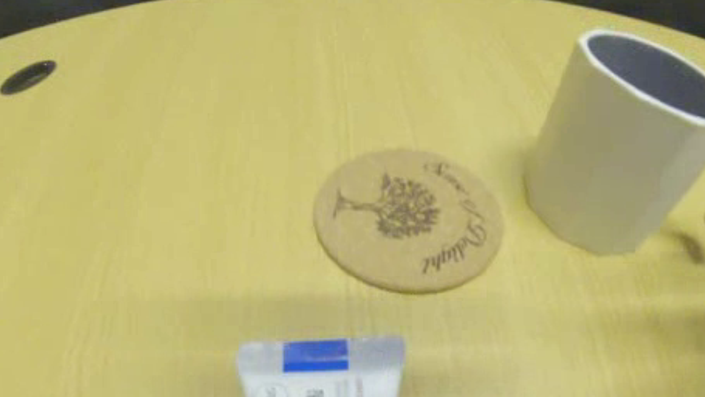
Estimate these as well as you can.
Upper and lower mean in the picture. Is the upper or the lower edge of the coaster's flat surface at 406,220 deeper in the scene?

The upper edge

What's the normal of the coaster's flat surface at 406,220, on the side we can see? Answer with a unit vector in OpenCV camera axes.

[0.02, -0.68, -0.73]

